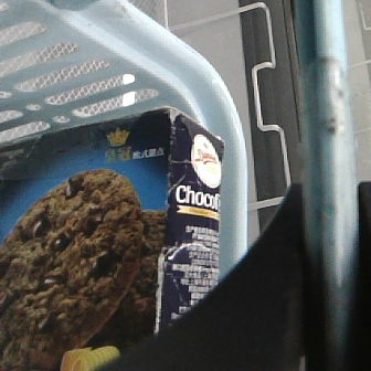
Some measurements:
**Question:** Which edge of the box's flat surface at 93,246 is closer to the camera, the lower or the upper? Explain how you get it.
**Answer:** Normal (right, down, forward): (-0.44, -0.25, -0.87)
Result: lower

